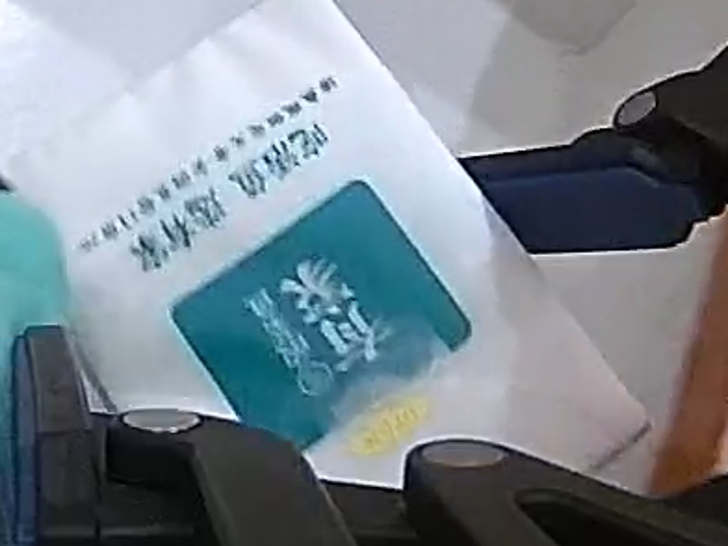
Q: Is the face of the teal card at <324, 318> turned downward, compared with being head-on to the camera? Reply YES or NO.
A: NO
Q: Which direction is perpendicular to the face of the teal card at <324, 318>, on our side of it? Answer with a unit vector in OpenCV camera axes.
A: [-0.02, -0.23, -0.97]
